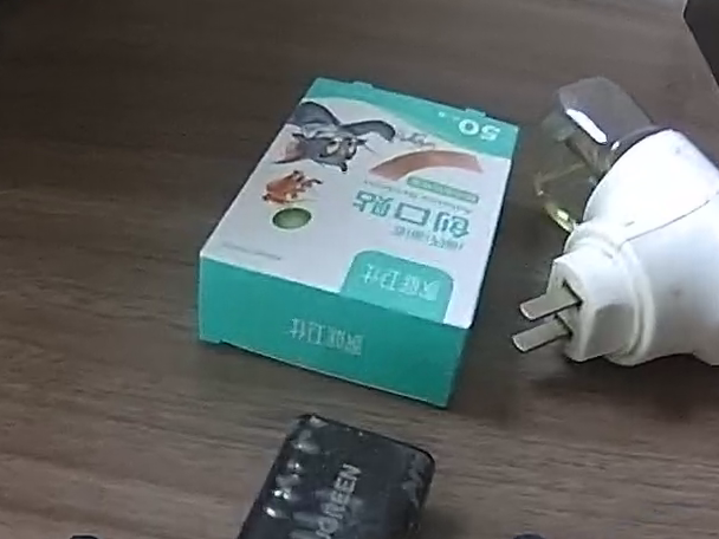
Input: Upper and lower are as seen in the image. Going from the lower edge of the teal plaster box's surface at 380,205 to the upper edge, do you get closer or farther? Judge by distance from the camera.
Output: farther
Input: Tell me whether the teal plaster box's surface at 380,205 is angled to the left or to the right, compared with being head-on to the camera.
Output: right
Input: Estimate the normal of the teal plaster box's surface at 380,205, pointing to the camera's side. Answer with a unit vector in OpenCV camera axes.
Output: [0.12, -0.74, -0.66]
